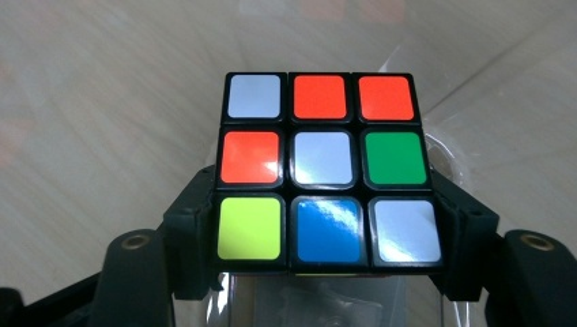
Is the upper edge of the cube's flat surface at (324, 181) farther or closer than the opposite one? Farther
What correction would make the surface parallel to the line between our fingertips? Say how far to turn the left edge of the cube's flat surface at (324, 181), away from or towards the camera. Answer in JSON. {"turn": "towards", "degrees": 1}
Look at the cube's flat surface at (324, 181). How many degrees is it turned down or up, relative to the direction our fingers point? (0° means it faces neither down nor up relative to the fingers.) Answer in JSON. {"direction": "up", "degrees": 38}
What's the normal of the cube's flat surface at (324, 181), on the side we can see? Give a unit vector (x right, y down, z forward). x=0.00, y=-0.35, z=-0.94
